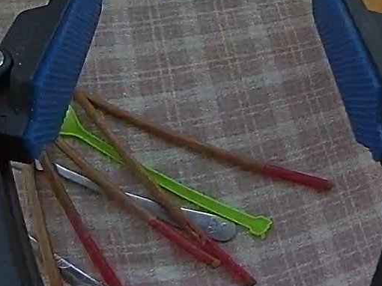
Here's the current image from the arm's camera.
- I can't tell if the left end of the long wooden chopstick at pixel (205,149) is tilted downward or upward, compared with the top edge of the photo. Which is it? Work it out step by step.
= Ends: left (84,96); right (332,187)
Result: upward
